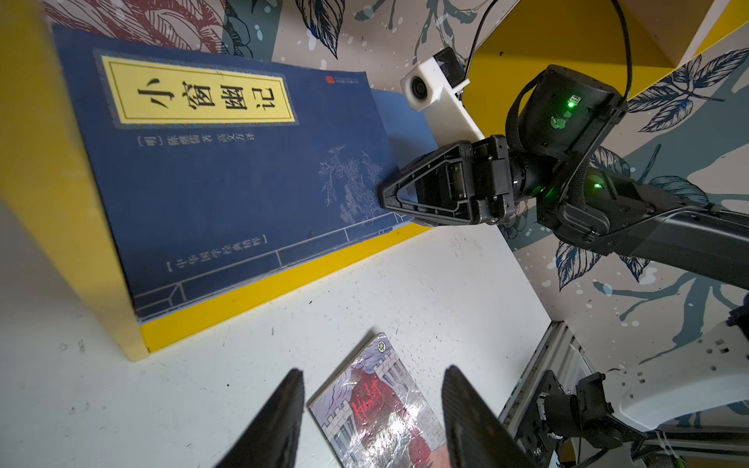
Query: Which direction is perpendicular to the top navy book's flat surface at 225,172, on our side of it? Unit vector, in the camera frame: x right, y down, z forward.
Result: [0.60, -0.23, -0.76]
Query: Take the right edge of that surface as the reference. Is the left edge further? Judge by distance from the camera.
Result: no
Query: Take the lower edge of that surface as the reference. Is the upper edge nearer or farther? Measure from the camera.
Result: farther
